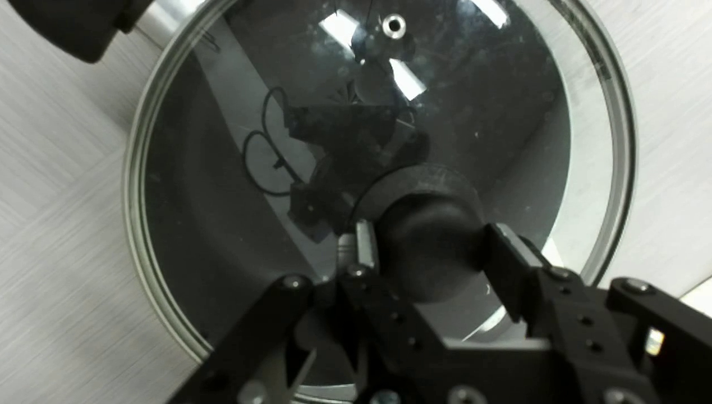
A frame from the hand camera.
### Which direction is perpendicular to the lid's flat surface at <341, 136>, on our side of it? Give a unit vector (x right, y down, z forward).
(0.16, 0.26, -0.95)

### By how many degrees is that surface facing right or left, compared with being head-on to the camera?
Right by 8 degrees.

